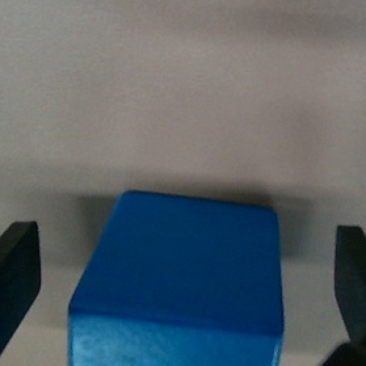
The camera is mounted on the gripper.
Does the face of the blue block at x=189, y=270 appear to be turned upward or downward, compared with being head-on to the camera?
Up.
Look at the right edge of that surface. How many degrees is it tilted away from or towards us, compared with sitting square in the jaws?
Away by 7°.
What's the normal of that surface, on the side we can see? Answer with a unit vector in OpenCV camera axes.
x=0.08, y=-0.82, z=-0.56
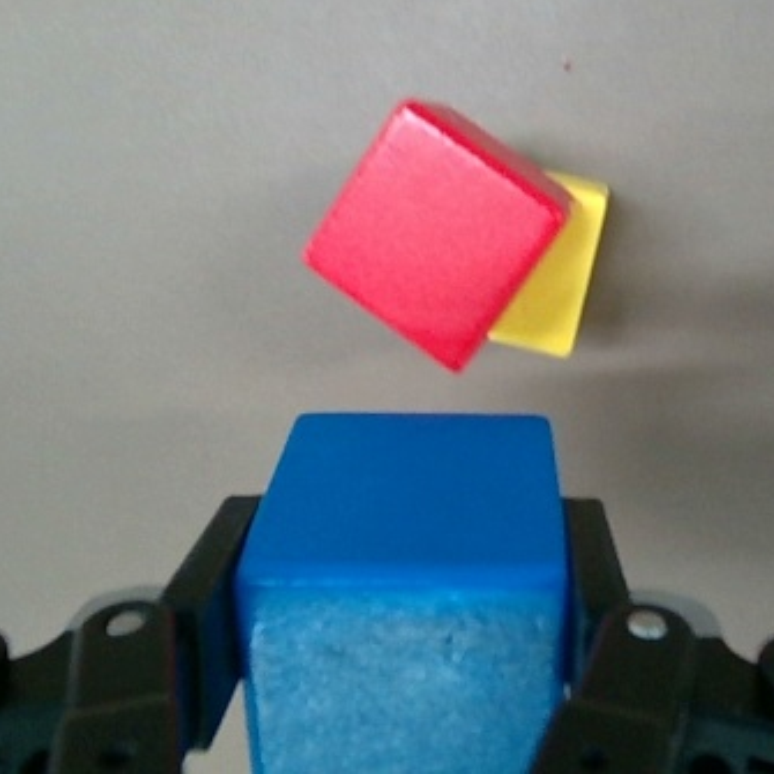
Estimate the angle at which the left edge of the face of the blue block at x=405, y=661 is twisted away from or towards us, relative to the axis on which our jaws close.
Away by 1°.
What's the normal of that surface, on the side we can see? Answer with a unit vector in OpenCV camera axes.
x=-0.10, y=0.36, z=-0.93
